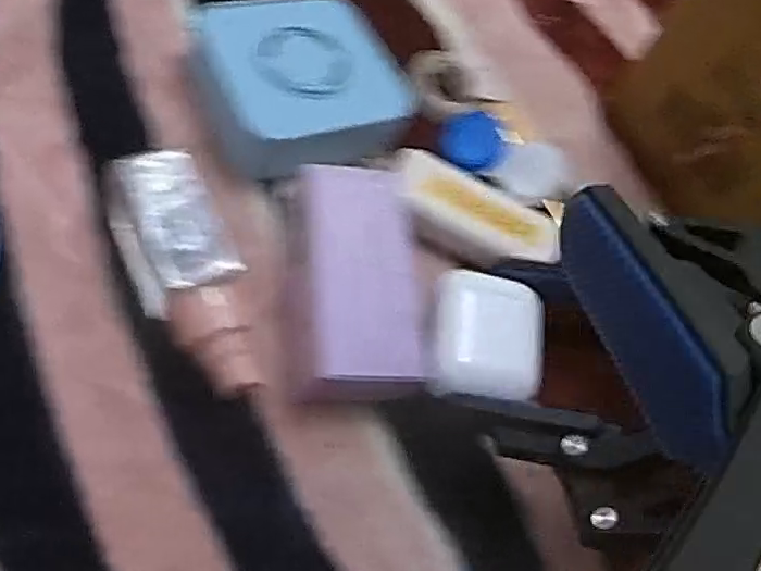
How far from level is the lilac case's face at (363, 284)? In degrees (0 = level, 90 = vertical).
3°
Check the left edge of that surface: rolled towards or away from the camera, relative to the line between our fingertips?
towards the camera
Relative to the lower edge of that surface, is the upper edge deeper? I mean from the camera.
yes
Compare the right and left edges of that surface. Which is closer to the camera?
the left edge
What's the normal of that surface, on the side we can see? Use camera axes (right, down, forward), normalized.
x=0.40, y=-0.42, z=-0.81
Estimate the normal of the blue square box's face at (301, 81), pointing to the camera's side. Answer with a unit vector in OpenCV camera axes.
x=0.39, y=-0.42, z=-0.82
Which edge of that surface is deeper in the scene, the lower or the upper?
the upper edge
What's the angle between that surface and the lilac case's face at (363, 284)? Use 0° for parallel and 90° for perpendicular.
1°
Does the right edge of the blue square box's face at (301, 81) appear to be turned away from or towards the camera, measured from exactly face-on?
away from the camera
